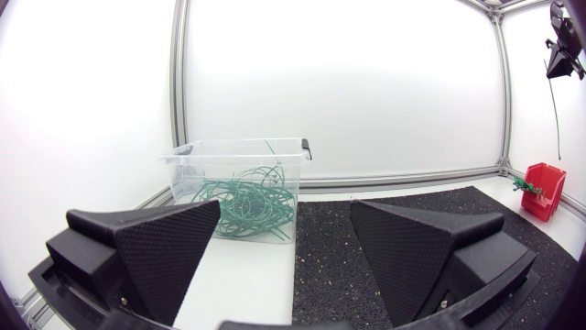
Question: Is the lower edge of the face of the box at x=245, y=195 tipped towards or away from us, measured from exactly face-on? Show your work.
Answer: Normal (right, down, forward): (-0.05, 0.39, -0.92)
Result: away from us

